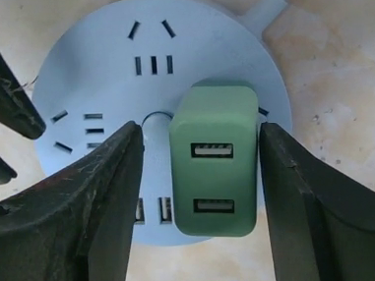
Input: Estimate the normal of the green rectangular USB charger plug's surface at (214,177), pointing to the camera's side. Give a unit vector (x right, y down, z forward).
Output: (-0.11, 0.34, -0.93)
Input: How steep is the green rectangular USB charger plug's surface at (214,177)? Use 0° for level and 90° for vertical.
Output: 1°
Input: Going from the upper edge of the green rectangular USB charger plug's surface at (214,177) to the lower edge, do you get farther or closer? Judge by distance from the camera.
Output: farther
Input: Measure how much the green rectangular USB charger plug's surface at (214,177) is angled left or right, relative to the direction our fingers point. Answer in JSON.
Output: {"direction": "left", "degrees": 4}
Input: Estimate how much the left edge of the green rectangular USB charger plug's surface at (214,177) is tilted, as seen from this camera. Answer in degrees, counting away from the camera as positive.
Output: 3
